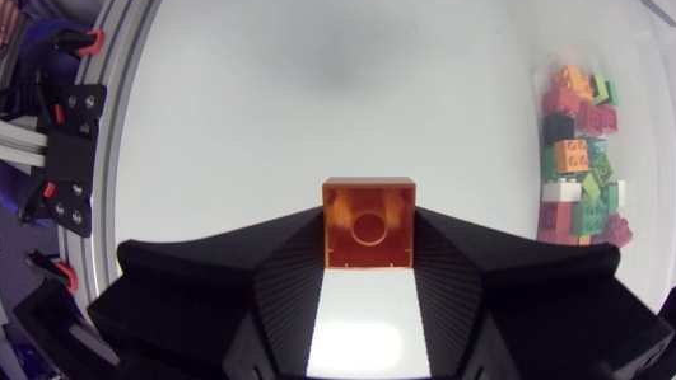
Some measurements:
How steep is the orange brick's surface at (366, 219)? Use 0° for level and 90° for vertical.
12°
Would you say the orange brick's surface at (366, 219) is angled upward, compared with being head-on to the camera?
no
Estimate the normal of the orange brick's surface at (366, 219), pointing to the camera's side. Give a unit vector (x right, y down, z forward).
[-0.09, 0.18, -0.98]
